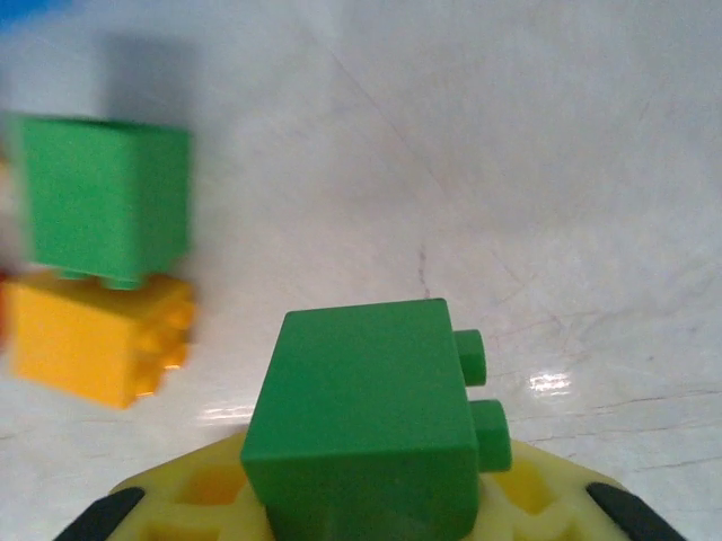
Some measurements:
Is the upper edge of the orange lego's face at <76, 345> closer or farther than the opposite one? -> closer
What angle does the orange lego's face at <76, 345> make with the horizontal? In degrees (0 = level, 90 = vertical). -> 1 degree
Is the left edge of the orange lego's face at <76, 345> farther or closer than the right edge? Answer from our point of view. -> farther
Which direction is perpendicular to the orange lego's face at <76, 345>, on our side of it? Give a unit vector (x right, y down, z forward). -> [-0.13, 0.29, -0.95]
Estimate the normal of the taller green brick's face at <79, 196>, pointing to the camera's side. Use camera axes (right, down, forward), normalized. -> [-0.11, 0.28, -0.95]
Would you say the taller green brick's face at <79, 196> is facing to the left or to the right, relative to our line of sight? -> to the left
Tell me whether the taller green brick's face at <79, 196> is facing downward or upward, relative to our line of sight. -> downward
